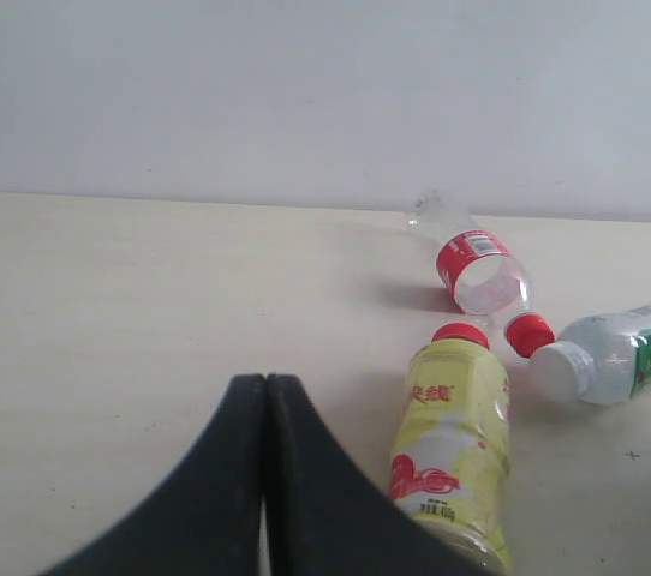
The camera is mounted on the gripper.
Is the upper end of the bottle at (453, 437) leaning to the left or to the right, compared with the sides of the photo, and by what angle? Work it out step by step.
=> Ends: upper (460, 323); lower (446, 564)
Result: 3° right.
